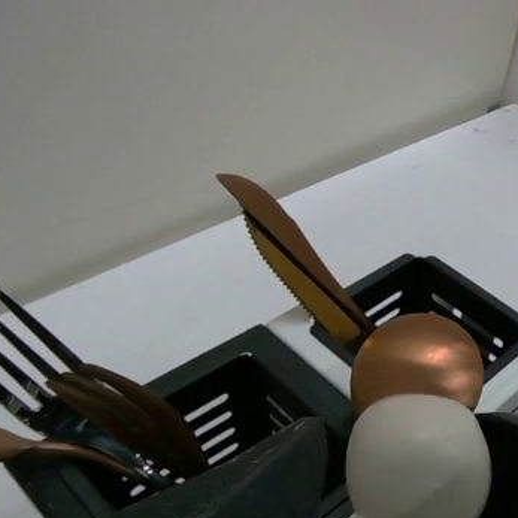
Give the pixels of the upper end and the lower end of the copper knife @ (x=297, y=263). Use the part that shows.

(x=226, y=169) and (x=360, y=348)

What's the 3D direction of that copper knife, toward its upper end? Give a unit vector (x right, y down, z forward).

x=-0.58, y=-0.76, z=-0.29

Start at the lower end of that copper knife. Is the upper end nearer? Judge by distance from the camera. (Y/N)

Y

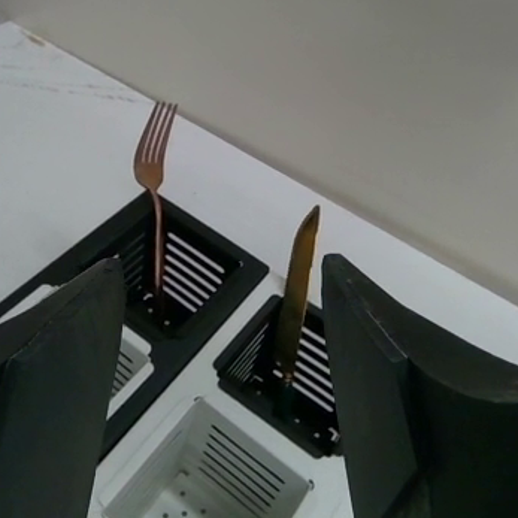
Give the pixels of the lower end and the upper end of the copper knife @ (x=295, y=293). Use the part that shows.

(x=279, y=385) and (x=311, y=205)

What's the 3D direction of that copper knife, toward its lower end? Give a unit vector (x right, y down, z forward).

x=-0.16, y=0.95, z=0.28

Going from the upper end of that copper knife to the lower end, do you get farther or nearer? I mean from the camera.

farther

